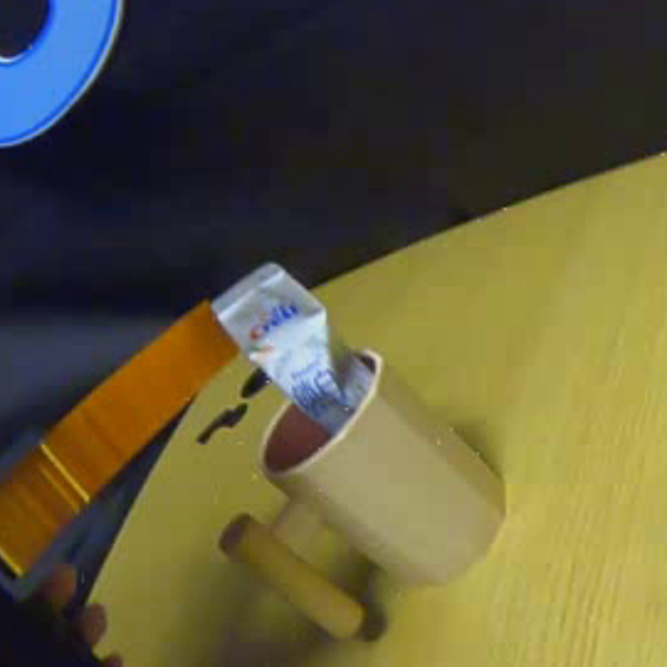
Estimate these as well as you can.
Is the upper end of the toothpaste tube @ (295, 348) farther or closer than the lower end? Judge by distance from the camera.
Closer.
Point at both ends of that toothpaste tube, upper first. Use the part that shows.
(238, 280) and (356, 414)
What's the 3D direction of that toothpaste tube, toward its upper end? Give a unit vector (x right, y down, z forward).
[-0.62, -0.76, -0.21]
